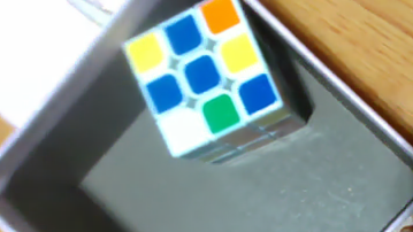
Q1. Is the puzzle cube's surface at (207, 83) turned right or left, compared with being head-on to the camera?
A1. left

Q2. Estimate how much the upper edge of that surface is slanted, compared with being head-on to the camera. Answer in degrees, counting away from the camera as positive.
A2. 11

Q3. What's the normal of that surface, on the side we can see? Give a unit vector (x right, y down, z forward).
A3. (-0.36, -0.12, -0.93)

